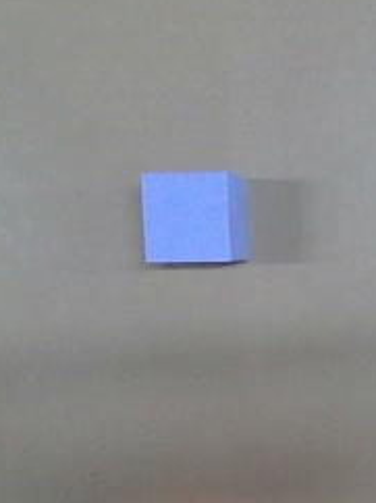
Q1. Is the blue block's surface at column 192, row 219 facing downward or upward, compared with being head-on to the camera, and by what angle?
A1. 0 degrees

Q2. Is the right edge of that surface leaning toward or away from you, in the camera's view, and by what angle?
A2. 15 degrees toward

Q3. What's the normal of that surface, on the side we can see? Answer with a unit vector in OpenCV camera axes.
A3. [-0.26, 0.05, -0.96]

